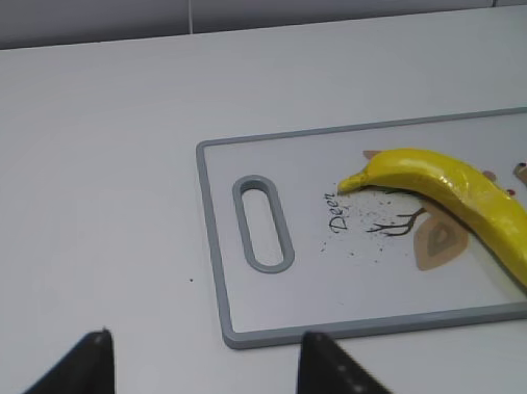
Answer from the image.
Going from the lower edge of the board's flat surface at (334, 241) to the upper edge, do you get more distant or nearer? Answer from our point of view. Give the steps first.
Normal (right, down, forward): x=0.04, y=-0.70, z=-0.72
Result: more distant
